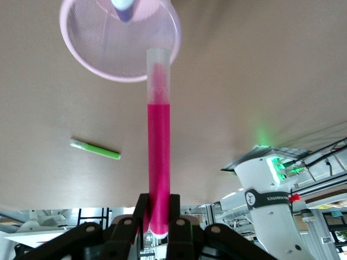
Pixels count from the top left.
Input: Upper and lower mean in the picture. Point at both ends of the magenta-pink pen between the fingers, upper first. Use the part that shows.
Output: <159, 48> and <159, 238>
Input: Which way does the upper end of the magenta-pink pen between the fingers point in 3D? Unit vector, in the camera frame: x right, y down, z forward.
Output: [0.00, -0.99, -0.13]
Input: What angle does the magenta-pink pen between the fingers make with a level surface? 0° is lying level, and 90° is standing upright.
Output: 52°
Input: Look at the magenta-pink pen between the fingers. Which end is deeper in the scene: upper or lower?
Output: Lower
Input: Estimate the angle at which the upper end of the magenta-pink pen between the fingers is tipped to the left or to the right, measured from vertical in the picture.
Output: 0°
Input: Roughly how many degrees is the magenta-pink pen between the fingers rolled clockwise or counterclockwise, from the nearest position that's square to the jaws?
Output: 1° CW
